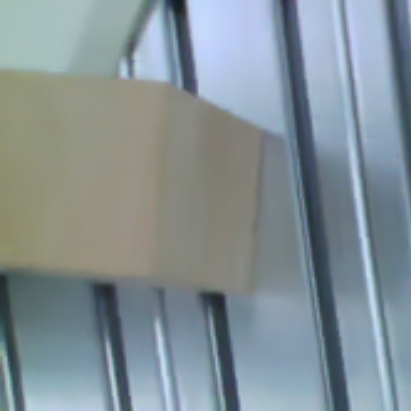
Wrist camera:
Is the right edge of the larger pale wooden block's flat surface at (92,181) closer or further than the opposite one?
closer
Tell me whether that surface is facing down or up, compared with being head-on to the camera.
up
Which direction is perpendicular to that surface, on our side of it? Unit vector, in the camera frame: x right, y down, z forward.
[-0.42, -0.15, -0.89]
